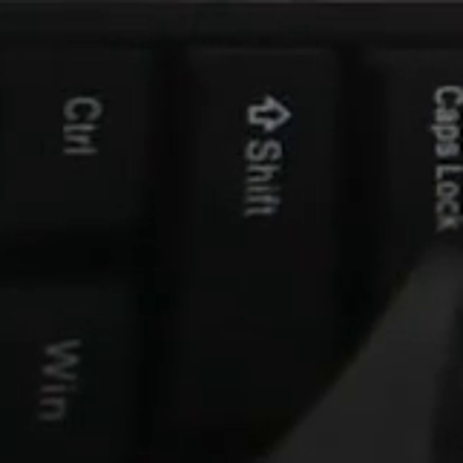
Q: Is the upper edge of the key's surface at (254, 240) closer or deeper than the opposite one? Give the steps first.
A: Normal (right, down, forward): x=-0.11, y=-0.25, z=-0.96
Result: Deeper
